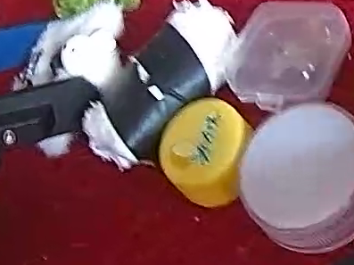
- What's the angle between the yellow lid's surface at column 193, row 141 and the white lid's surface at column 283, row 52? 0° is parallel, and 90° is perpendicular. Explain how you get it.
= Normal (right, down, forward): (-0.52, -0.51, -0.69)
Other normal: (-0.62, -0.46, -0.64)
Result: 7 degrees.
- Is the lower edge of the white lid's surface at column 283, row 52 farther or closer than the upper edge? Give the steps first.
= Normal (right, down, forward): (-0.62, -0.46, -0.64)
Result: Closer.
